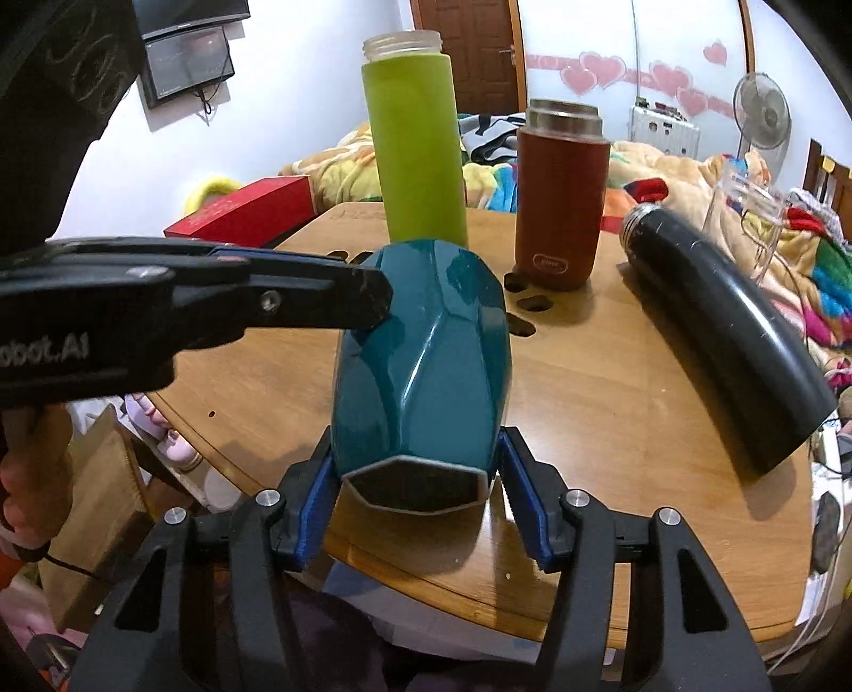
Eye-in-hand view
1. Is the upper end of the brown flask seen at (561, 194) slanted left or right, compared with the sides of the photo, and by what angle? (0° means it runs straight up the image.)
4° right
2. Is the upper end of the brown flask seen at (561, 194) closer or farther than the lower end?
closer
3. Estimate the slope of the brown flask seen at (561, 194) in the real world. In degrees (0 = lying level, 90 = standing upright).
89°
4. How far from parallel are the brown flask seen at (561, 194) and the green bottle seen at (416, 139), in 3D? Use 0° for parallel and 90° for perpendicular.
4°
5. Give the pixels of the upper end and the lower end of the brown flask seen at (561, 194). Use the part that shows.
(563, 101) and (550, 288)
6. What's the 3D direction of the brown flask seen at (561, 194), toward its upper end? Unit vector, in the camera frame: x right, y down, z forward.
x=-0.09, y=-0.73, z=-0.68
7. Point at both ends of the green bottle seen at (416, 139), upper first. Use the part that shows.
(393, 33) and (436, 250)
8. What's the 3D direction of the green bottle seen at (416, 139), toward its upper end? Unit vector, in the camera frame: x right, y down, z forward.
x=-0.16, y=-0.71, z=-0.69
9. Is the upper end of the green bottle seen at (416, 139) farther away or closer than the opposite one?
closer
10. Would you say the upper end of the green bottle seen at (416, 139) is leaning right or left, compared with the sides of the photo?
left
